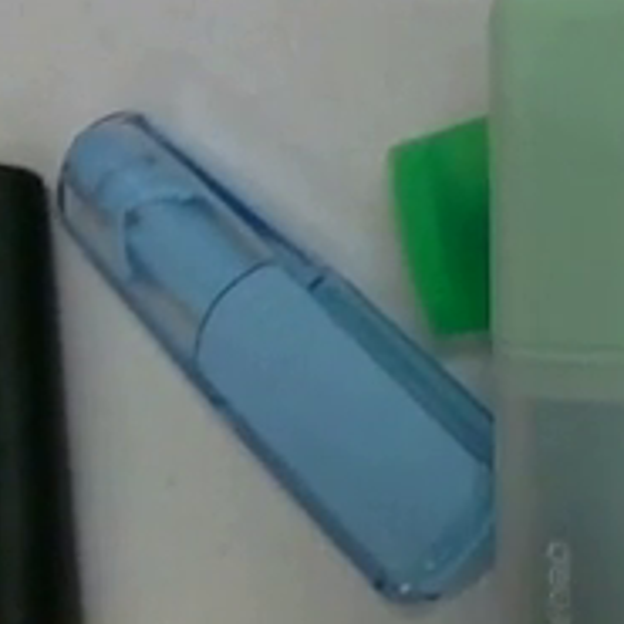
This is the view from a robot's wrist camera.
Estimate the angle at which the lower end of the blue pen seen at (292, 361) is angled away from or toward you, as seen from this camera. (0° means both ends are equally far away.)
Toward me by 28 degrees.

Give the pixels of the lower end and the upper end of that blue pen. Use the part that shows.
(487, 565) and (77, 136)

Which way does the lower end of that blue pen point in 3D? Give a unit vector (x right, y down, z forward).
(0.61, 0.64, -0.47)

